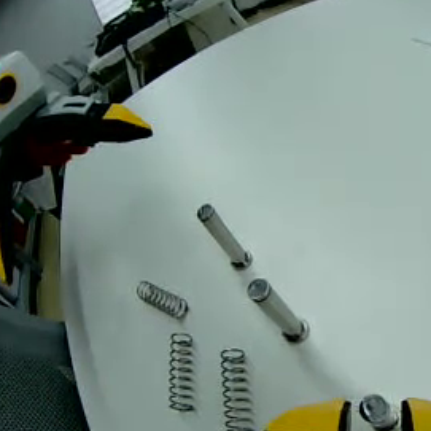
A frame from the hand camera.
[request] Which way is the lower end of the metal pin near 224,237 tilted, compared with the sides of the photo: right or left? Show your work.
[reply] Ends: lower 247,266; upper 201,207
Result: right
